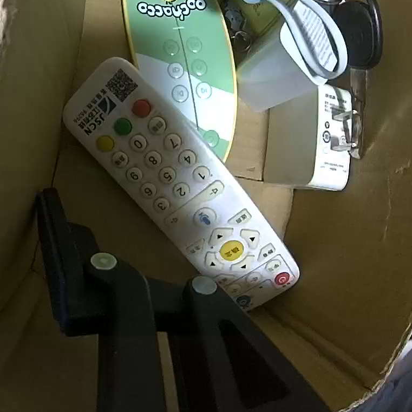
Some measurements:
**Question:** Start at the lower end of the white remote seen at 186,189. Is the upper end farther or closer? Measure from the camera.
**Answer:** closer

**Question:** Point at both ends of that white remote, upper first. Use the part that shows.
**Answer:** 82,82 and 277,300

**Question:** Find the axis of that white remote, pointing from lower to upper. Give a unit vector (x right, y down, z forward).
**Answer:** [-0.63, -0.68, -0.36]

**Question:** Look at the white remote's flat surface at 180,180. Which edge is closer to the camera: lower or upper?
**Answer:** the upper edge

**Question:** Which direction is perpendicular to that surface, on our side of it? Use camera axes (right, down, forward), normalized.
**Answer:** [0.01, 0.46, -0.89]

